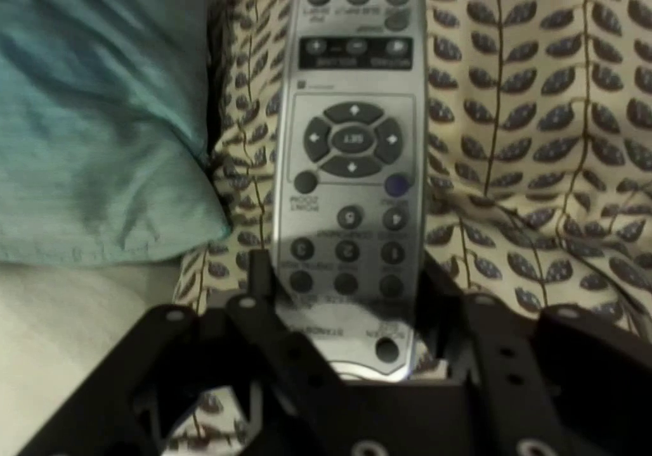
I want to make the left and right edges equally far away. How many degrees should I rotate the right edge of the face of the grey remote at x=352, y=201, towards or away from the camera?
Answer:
Turn it 8 degrees towards the camera
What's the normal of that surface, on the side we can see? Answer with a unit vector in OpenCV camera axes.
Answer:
x=0.08, y=-0.04, z=-1.00
